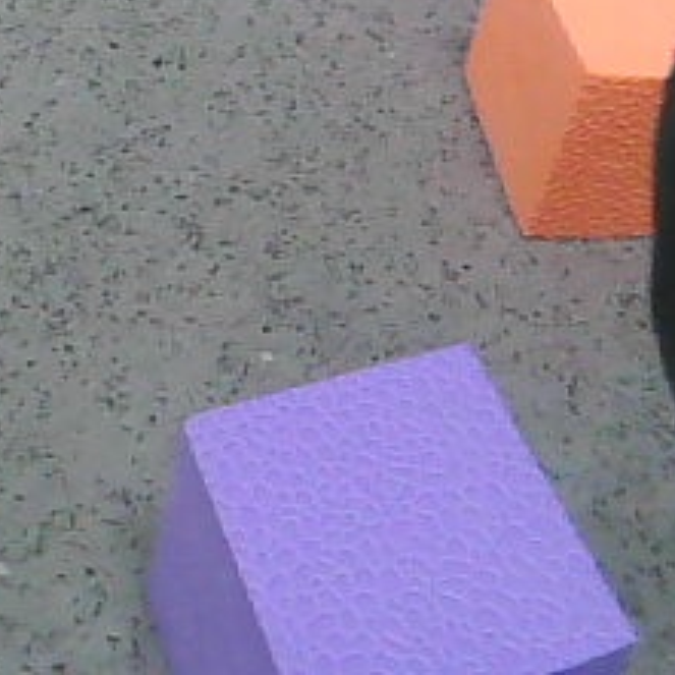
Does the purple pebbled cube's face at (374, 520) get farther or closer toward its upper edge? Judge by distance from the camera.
Farther
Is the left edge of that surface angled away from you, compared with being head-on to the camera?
No
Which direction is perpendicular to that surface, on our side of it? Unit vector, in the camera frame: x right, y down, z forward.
x=0.19, y=-0.59, z=-0.78
